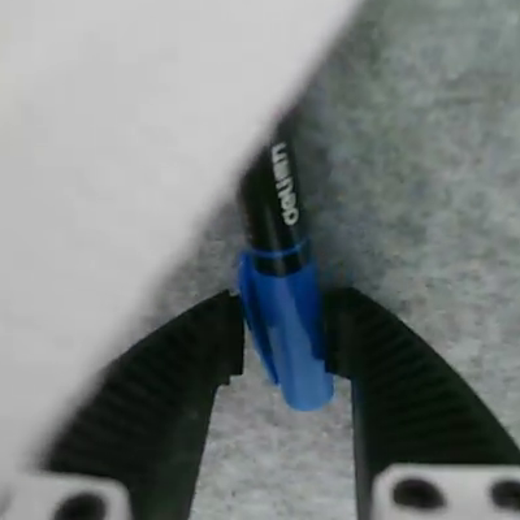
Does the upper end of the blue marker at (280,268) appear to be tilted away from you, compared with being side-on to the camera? Nope.
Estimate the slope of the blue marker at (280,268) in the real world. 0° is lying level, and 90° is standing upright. 6°.
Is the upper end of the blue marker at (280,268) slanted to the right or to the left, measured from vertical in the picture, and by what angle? 7° left.
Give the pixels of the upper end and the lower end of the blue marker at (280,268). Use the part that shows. (263,134) and (298,412)
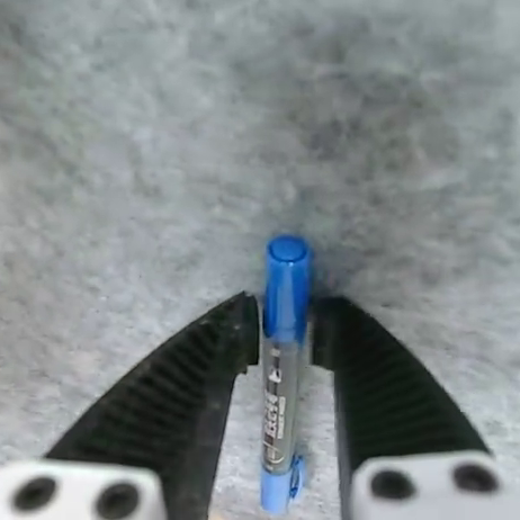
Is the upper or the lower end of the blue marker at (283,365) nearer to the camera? Upper.
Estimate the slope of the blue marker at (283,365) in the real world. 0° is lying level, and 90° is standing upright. 4°.
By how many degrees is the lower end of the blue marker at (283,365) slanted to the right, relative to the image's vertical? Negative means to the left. -3
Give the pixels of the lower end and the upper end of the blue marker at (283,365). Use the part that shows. (275,513) and (290,235)
